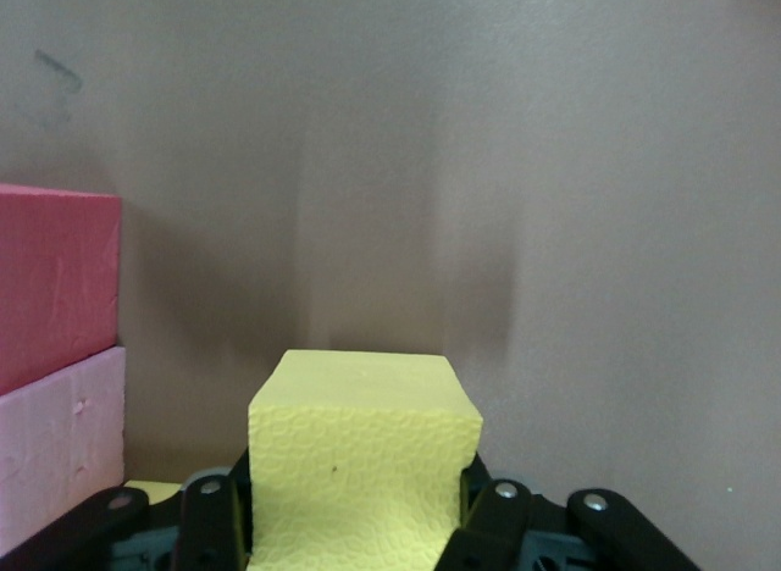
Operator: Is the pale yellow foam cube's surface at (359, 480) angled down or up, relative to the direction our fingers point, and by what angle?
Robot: 4 deg down
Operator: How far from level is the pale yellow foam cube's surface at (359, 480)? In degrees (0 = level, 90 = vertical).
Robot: 9 deg
